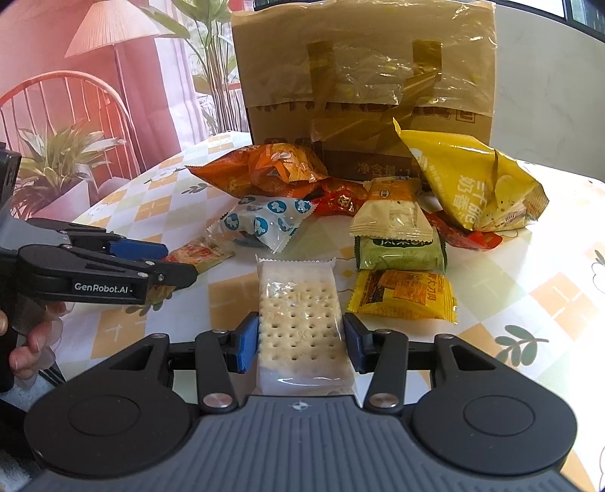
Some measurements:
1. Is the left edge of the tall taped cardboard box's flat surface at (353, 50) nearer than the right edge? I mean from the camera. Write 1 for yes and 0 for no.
0
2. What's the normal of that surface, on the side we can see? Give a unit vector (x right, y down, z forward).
x=-0.43, y=0.59, z=-0.68
